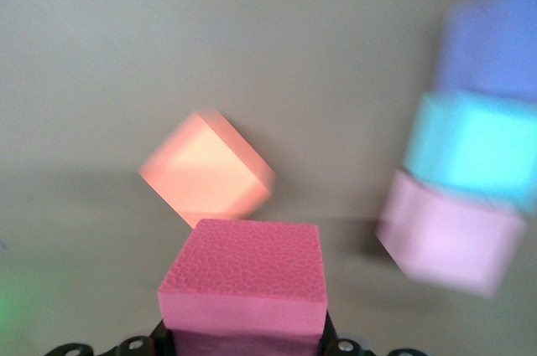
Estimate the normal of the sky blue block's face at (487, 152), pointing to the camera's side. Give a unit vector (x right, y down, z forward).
x=-0.16, y=0.24, z=-0.96

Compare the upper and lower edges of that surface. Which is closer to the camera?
Upper

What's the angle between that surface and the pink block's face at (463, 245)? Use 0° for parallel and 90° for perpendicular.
3°

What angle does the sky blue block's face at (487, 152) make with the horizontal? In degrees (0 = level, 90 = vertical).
6°

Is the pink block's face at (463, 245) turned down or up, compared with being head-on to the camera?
Down

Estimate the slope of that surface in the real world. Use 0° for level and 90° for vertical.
4°

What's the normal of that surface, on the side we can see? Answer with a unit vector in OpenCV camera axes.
x=-0.12, y=0.21, z=-0.97

